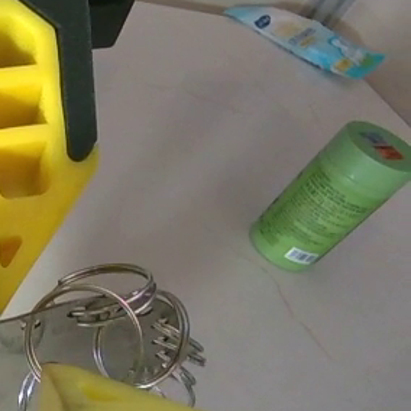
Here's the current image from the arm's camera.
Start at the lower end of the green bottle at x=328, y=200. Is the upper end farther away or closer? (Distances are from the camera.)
Closer
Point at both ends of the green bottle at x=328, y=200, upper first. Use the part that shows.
x=392, y=133 and x=269, y=260
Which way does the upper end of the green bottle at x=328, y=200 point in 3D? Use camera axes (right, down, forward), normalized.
[0.47, -0.68, -0.57]
